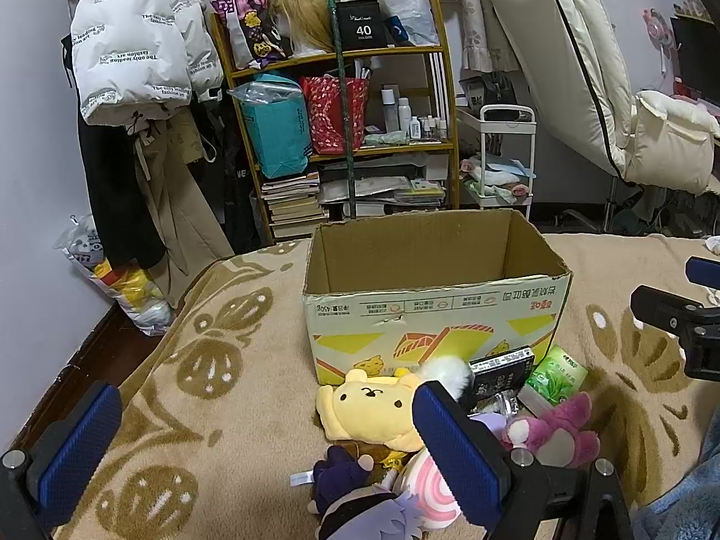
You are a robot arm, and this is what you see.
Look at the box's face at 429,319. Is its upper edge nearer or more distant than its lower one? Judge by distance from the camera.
Nearer.
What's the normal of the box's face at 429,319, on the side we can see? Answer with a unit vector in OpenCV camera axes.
x=0.04, y=0.55, z=-0.83
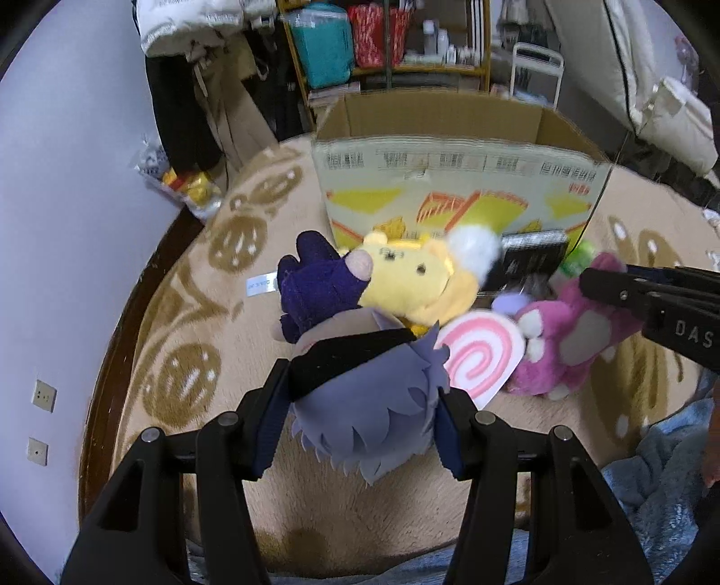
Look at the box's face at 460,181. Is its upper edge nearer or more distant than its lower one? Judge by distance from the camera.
Nearer.
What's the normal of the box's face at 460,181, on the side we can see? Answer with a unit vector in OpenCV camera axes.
x=-0.08, y=0.84, z=-0.54
